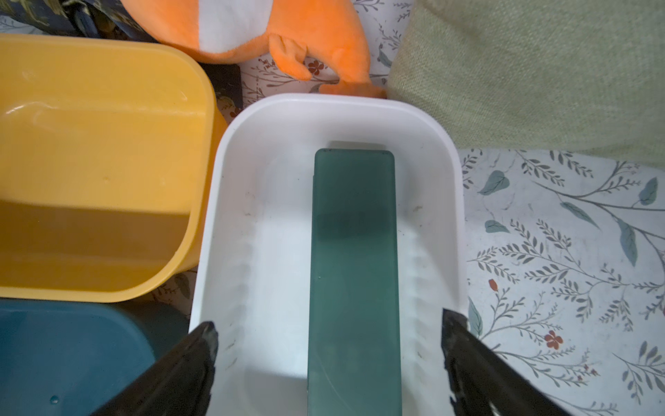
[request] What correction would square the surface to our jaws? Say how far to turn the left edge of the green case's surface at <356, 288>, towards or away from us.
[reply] turn it towards us by 1°
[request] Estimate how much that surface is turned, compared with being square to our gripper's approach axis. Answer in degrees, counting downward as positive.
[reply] -37
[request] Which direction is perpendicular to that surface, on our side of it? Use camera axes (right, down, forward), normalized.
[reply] (-0.02, -0.16, -0.99)
